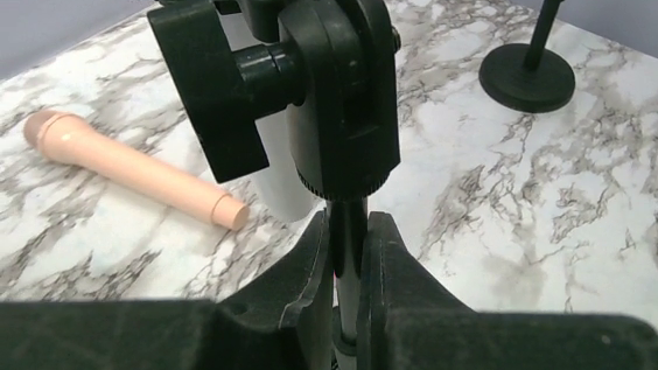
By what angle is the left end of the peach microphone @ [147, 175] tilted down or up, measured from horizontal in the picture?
up by 25 degrees
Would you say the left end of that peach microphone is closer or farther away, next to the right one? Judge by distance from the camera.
farther away
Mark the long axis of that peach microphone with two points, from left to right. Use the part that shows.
[27, 120] and [247, 220]
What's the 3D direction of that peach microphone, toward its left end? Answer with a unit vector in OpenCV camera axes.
[-0.89, -0.37, 0.26]
